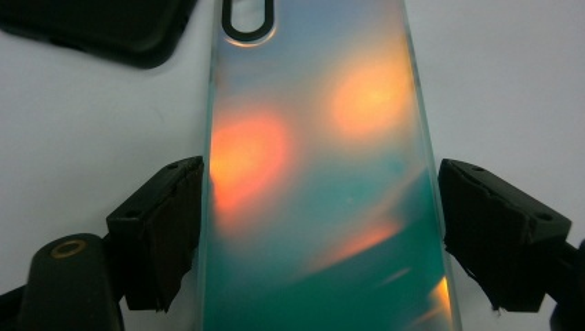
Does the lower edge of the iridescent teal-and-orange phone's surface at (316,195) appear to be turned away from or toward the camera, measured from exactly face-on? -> Toward the camera.
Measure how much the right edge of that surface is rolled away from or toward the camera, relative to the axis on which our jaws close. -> Toward the camera by 1°.
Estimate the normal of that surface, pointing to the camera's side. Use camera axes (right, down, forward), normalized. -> (-0.01, -0.25, -0.97)
